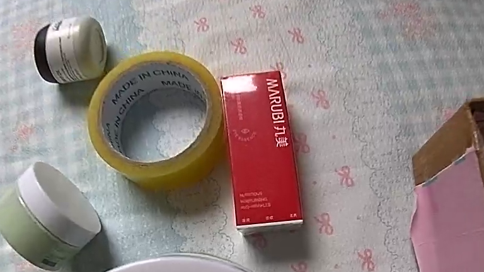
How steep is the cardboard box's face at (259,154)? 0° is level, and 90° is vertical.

2°.

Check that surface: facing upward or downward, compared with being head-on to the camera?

Up.

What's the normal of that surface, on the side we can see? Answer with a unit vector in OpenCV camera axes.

[-0.08, -0.31, -0.95]

